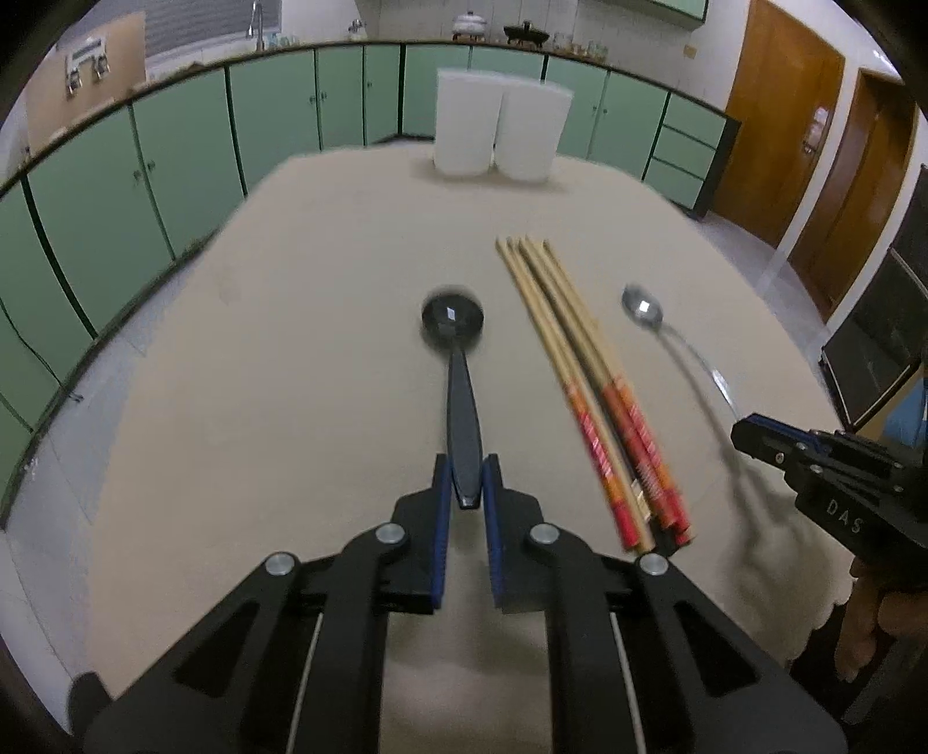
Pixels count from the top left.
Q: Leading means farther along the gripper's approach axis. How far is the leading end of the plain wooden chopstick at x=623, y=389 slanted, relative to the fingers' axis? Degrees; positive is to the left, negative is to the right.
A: 12
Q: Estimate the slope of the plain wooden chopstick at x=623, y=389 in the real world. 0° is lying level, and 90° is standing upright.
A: 1°.
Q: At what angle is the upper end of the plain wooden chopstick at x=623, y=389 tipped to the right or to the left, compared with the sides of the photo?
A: 26° left.
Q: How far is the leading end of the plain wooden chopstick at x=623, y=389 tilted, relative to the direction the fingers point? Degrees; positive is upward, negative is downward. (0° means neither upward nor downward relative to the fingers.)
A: 37
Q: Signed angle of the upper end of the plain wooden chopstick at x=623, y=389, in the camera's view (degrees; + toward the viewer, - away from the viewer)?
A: -35
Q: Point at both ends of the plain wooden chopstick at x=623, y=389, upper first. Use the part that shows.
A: x=540, y=243 and x=686, y=542
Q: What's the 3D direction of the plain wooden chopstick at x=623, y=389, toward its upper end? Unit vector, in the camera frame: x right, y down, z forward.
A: x=-0.16, y=-0.77, z=0.62
